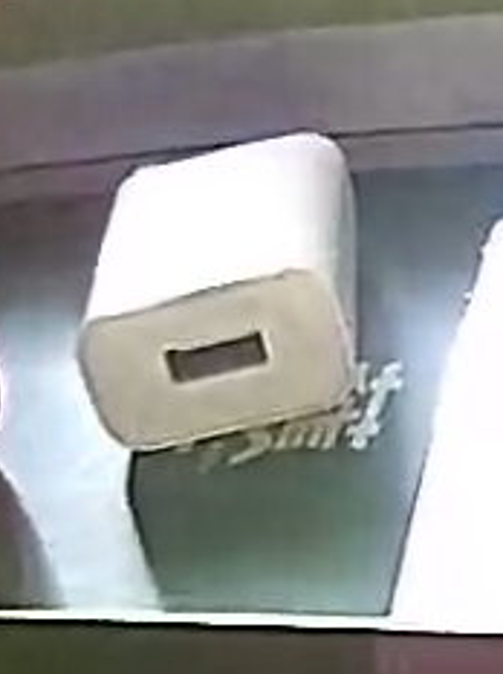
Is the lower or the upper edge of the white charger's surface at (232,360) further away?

The lower edge.

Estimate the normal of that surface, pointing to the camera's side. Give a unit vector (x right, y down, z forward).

[-0.06, 0.46, -0.89]

